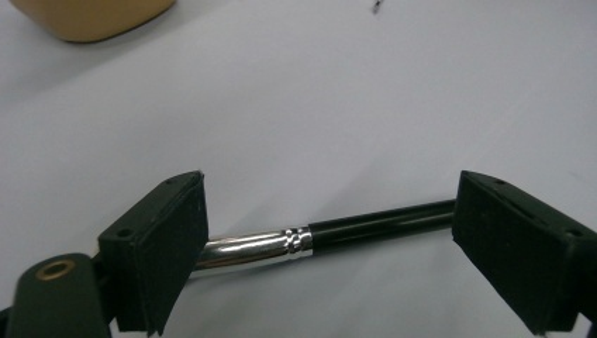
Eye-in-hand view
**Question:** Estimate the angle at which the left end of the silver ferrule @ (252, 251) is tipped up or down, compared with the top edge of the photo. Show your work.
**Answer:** Ends: left (189, 262); right (312, 242)
Result: down by 9 degrees

